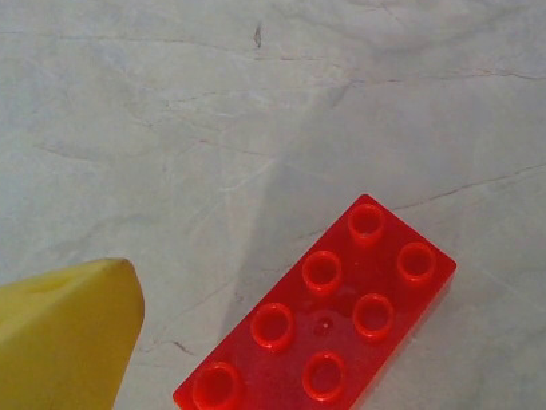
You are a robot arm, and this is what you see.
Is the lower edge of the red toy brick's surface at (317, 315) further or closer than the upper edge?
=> Closer.
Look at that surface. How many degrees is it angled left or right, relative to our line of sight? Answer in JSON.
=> {"direction": "left", "degrees": 3}
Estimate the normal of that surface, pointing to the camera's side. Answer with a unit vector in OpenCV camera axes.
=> [-0.11, -0.42, -0.90]
